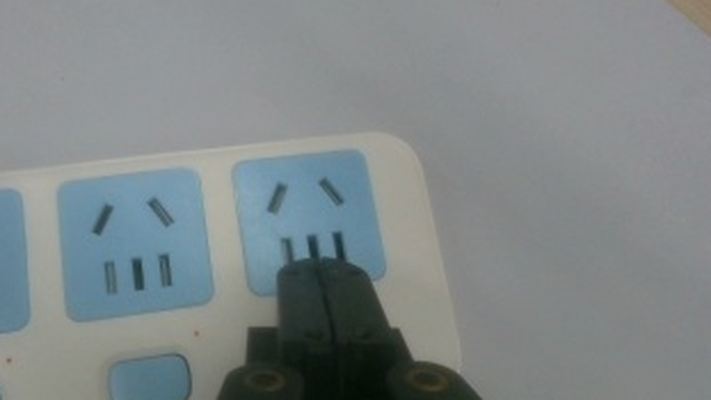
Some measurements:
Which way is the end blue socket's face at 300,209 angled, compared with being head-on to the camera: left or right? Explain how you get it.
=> Normal (right, down, forward): (0.25, -0.31, -0.92)
Result: right
